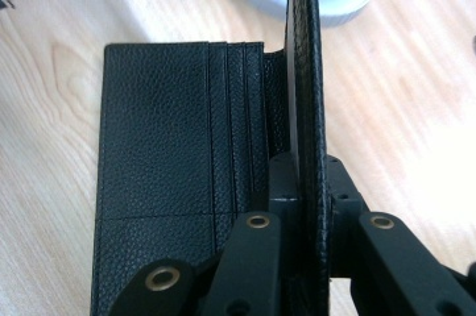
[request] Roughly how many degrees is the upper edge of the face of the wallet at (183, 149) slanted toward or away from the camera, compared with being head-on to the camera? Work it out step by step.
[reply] Normal (right, down, forward): (0.02, -0.20, -0.98)
Result: away from the camera by 13°
